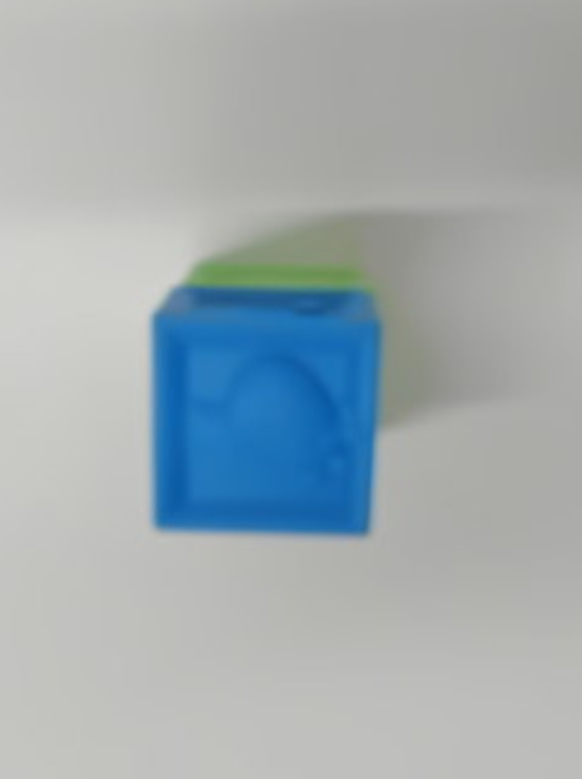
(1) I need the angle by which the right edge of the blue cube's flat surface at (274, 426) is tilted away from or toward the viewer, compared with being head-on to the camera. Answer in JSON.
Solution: {"direction": "toward", "degrees": 2}
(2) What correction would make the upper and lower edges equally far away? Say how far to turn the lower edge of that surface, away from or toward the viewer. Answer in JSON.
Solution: {"turn": "toward", "degrees": 13}
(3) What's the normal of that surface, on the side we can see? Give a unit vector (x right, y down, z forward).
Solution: [-0.02, 0.20, -0.98]
